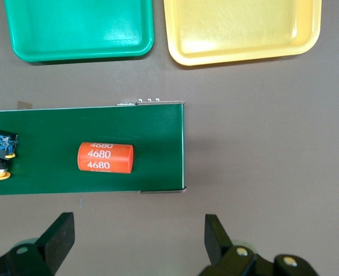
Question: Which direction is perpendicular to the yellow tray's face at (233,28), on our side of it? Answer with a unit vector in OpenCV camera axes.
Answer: x=0.05, y=0.17, z=-0.98

